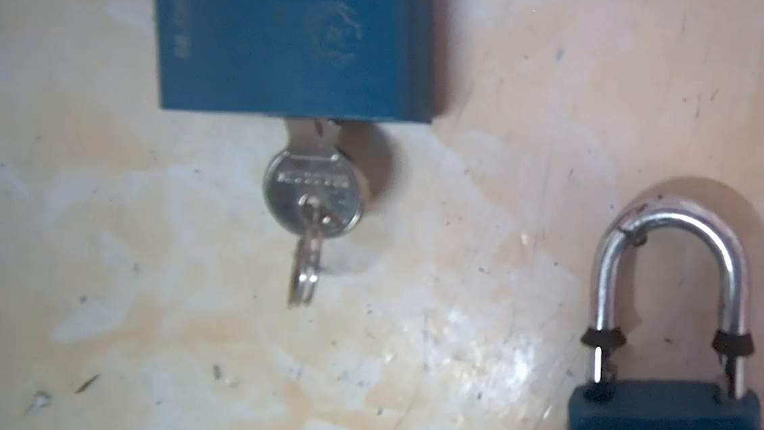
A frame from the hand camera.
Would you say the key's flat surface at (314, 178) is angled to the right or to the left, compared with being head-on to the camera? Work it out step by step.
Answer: Normal (right, down, forward): x=-0.47, y=0.08, z=-0.88
Result: left
